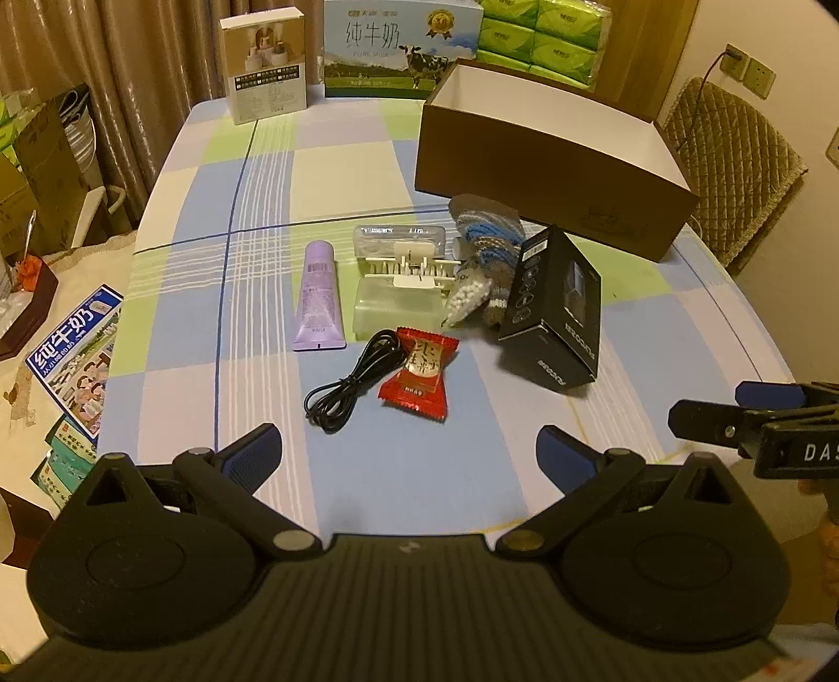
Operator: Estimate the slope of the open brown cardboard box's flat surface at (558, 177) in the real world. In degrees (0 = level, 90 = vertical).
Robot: 88 deg.
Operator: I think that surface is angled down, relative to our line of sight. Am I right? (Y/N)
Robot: Y
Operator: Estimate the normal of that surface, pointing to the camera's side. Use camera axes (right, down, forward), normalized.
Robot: (-0.25, 0.80, -0.54)
